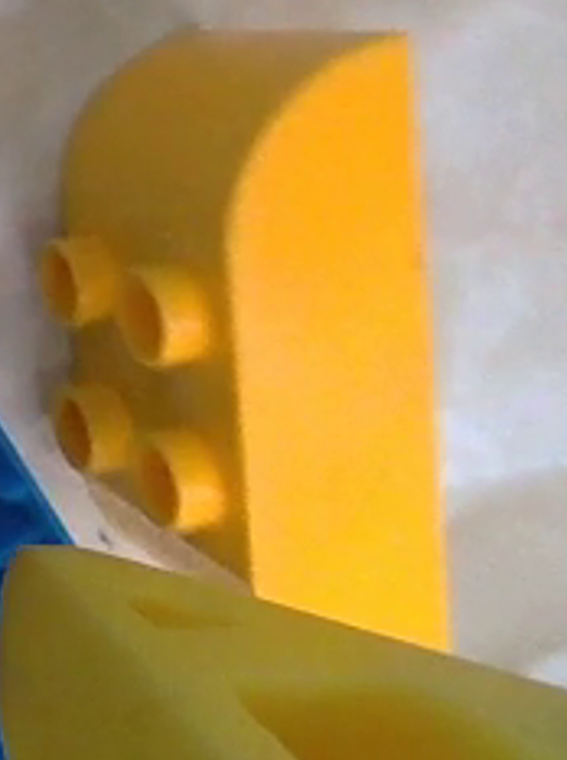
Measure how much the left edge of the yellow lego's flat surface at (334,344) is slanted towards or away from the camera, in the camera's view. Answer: Towards by 38°.
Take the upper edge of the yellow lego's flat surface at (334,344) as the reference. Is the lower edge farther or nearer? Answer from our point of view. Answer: Farther.
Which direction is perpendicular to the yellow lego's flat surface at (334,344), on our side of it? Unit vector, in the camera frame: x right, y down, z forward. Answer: [0.57, 0.25, -0.78]
